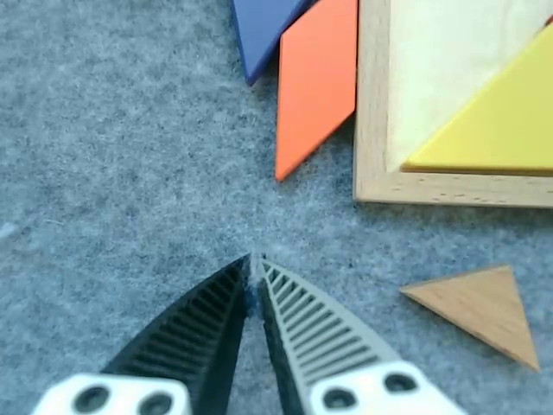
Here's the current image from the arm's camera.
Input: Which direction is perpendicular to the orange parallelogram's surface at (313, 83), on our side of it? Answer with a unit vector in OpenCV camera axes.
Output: (-0.03, -0.06, -1.00)
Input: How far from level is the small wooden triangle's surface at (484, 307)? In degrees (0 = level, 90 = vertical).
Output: 4 degrees.
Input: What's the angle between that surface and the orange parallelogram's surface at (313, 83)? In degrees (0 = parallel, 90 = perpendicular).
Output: 5 degrees.
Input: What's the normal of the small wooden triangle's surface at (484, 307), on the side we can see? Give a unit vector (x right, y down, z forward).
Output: (-0.10, -0.12, -0.99)
